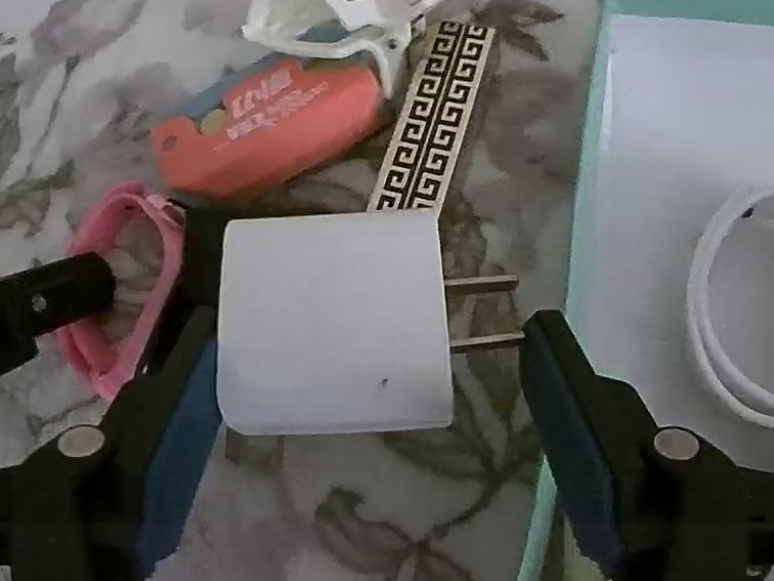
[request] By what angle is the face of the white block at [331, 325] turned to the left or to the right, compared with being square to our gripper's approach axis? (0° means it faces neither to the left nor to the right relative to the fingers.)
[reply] to the left by 7°
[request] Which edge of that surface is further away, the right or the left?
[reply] the left edge
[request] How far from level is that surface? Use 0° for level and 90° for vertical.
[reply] 12°
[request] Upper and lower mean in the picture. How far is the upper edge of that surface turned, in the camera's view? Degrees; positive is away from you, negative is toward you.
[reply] 4
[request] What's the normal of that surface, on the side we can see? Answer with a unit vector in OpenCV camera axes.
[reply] (-0.07, -0.13, -0.99)
